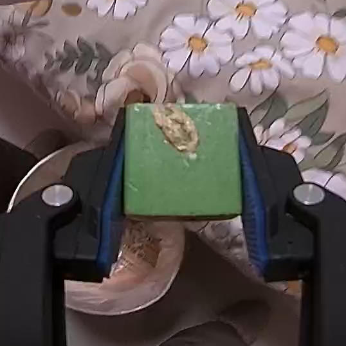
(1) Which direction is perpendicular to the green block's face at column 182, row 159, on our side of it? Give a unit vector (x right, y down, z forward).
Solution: [-0.03, -0.19, -0.98]
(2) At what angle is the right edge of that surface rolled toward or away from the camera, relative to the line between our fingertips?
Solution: toward by 1°
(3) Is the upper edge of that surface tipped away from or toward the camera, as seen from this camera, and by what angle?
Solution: away by 13°
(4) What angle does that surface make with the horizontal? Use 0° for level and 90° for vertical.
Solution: 7°
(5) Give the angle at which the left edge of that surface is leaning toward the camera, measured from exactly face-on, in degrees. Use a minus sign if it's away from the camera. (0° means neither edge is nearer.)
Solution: -1
